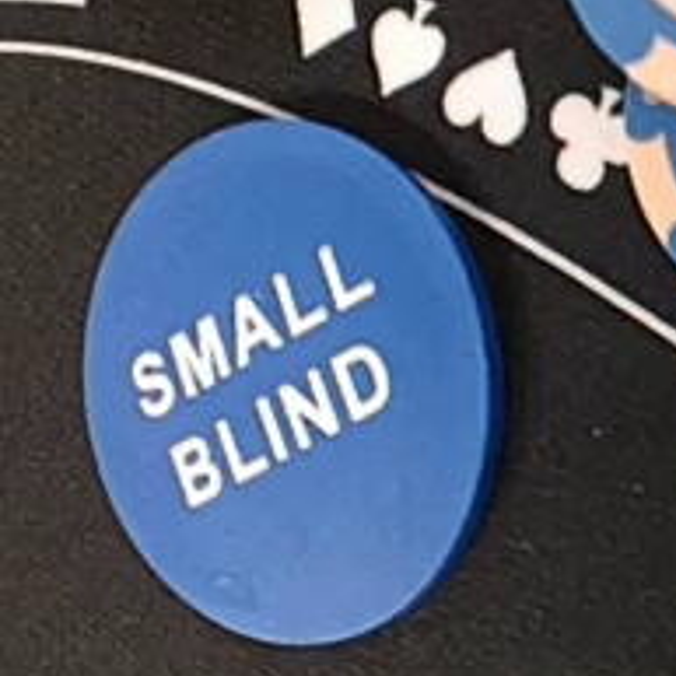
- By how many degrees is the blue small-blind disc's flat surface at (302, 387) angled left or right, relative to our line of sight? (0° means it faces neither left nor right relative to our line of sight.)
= 34° left
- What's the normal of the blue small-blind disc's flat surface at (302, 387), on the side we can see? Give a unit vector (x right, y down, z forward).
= (-0.53, -0.01, -0.85)
